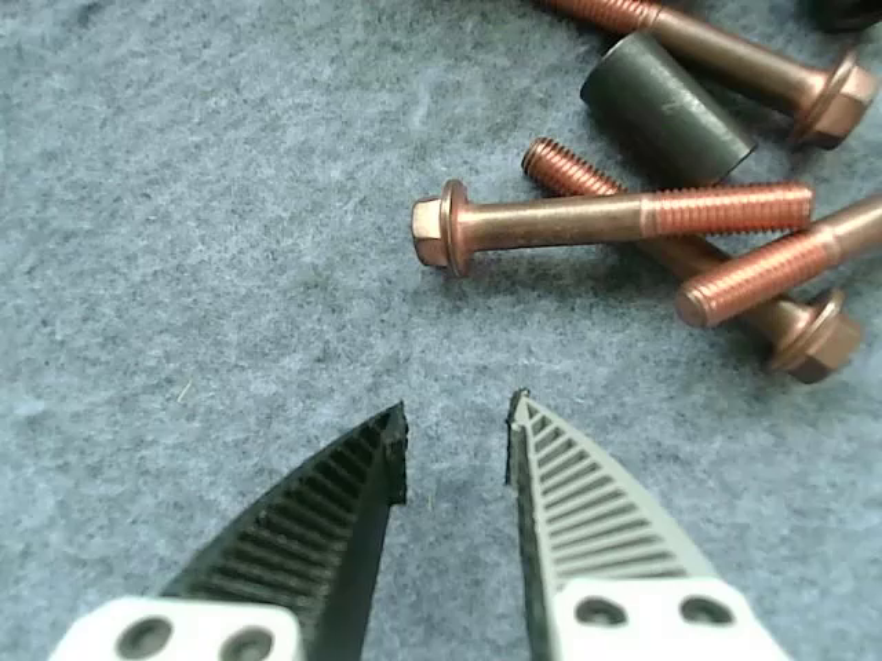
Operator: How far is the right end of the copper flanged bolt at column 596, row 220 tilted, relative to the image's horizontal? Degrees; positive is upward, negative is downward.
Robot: 4
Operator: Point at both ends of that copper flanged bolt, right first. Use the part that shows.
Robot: column 812, row 205 and column 412, row 232
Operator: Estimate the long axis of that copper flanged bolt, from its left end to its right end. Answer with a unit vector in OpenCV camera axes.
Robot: (0.97, -0.03, -0.23)
